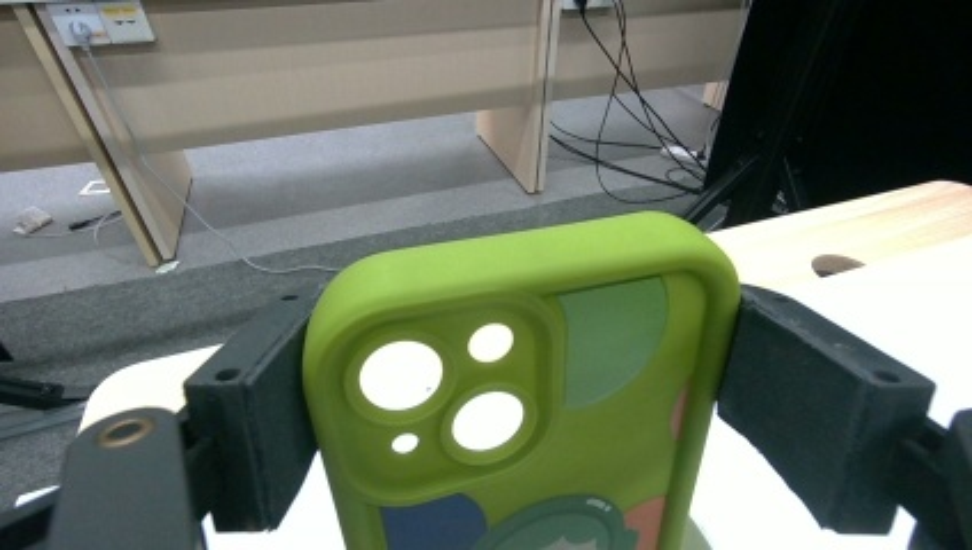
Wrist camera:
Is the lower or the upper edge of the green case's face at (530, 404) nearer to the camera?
Upper.
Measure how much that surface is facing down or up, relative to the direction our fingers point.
Down by 4 deg.
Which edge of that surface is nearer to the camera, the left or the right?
Left.
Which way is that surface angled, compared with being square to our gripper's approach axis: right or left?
Right.
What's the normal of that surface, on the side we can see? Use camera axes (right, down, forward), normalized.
(0.21, 0.37, -0.91)
